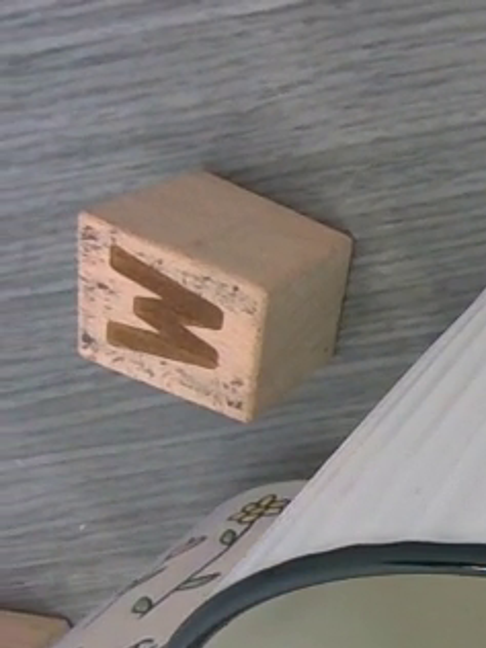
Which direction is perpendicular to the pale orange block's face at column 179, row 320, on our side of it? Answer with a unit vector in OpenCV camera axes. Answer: (-0.52, 0.41, -0.75)
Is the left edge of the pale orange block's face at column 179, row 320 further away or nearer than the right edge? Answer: Further away
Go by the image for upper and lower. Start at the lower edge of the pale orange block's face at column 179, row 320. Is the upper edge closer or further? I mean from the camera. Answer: Closer
